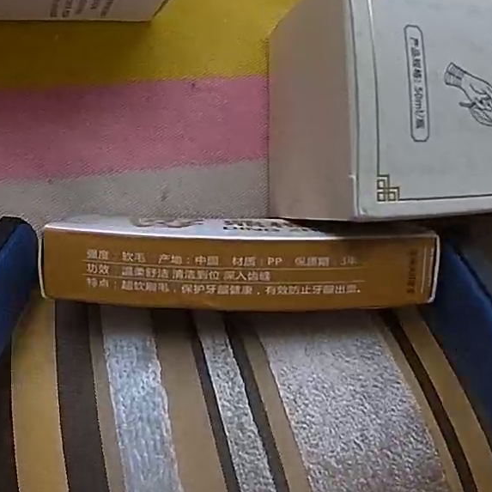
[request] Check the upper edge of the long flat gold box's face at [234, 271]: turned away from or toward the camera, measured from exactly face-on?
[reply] Toward the camera.
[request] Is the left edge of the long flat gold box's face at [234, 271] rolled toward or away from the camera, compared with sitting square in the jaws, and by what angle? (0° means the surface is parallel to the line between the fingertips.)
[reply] 2° toward the camera.
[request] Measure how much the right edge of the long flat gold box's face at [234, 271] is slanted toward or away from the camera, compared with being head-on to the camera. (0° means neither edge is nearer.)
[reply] 3° away from the camera.
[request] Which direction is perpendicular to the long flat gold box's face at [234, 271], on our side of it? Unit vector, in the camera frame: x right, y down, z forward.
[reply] x=0.08, y=0.25, z=-0.97
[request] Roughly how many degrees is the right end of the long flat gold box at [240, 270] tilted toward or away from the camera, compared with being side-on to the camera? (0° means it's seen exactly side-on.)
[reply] 6° away from the camera.
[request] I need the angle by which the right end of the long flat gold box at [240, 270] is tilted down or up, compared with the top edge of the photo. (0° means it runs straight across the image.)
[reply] 3° down.
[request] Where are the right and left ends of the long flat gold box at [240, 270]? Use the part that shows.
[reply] [441, 270] and [40, 252]
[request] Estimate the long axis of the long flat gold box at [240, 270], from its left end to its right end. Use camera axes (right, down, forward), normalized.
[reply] x=0.99, y=0.05, z=0.09
